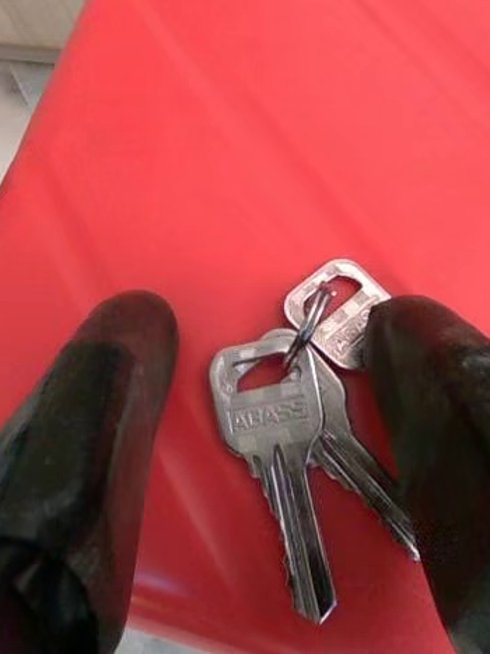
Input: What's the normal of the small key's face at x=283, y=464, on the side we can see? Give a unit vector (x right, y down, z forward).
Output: [-0.06, -0.39, -0.92]
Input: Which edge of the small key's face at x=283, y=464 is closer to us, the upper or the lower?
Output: lower
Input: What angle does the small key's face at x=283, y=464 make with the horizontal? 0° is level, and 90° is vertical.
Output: 3 degrees
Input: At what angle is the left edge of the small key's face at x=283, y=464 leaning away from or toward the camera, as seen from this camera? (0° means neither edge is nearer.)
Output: 0 degrees
